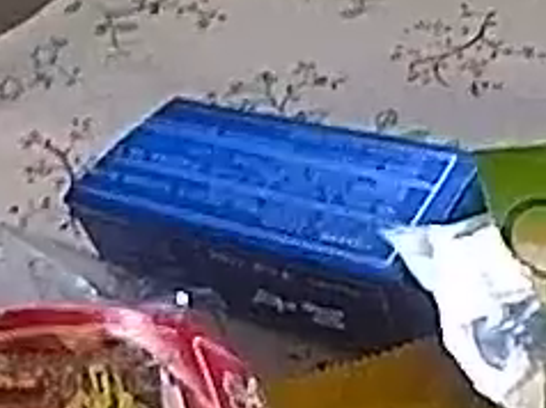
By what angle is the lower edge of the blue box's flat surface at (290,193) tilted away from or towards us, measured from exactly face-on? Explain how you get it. Normal (right, down, forward): [-0.18, -0.75, -0.64]
Result: 50° towards
